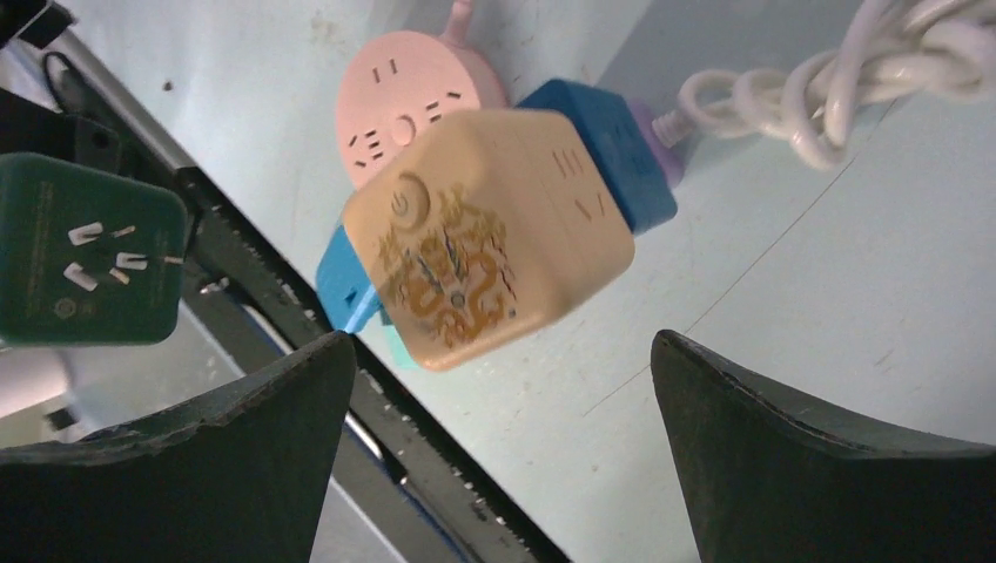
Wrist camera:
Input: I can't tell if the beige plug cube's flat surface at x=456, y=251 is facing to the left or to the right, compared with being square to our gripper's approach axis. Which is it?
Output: To the left
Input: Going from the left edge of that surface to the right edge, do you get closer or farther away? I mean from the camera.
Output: Closer
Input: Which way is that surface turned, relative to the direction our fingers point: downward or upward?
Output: Upward
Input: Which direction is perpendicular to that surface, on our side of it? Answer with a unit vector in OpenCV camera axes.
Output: [-0.51, 0.27, -0.82]
